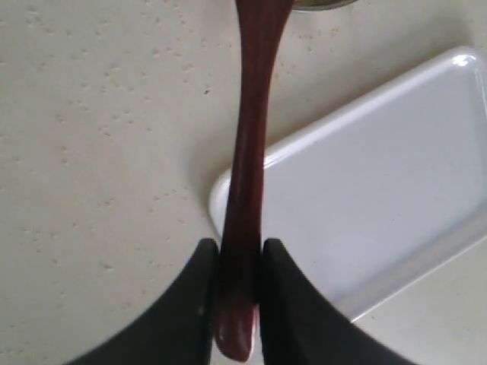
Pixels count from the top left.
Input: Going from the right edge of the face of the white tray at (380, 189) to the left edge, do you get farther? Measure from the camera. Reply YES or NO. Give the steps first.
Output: Normal (right, down, forward): [0.30, 0.33, -0.89]
Result: NO
